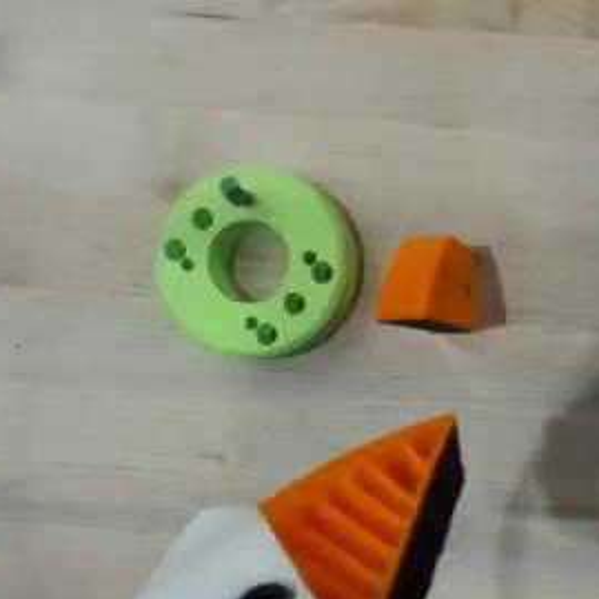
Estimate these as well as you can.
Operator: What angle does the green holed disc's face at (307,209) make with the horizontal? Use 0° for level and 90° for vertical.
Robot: 0°.
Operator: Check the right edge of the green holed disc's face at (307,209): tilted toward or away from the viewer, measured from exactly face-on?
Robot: Toward.
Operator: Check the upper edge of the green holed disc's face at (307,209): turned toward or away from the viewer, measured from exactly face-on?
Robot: Away.
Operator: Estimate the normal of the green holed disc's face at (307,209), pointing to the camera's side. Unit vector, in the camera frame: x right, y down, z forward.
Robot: [-0.40, -0.09, -0.91]
